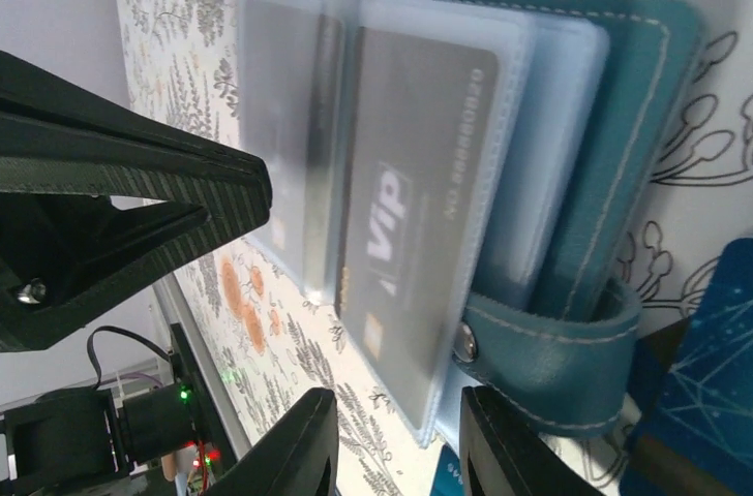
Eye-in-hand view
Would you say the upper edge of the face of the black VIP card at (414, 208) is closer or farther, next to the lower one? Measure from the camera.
closer

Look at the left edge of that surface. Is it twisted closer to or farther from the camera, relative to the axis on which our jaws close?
farther

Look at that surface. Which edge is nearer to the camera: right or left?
right

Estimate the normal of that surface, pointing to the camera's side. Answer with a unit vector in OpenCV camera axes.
x=-0.87, y=0.14, z=-0.48

